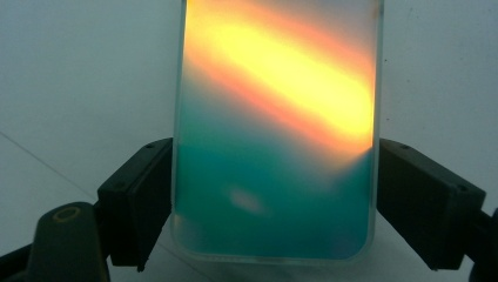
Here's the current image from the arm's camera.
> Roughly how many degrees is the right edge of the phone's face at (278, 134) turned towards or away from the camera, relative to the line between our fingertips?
2 deg towards the camera
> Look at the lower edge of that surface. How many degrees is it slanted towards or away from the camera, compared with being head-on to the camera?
3 deg towards the camera
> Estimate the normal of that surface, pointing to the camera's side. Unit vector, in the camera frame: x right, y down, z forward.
x=-0.02, y=-0.04, z=-1.00
